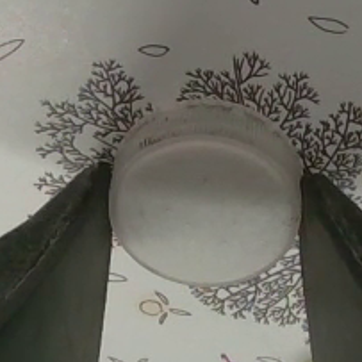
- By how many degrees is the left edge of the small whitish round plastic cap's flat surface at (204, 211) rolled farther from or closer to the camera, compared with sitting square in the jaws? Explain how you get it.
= Normal (right, down, forward): (-0.05, 0.59, -0.81)
Line between the fingertips: (1.00, 0.01, -0.05)
Result: farther by 1 degree
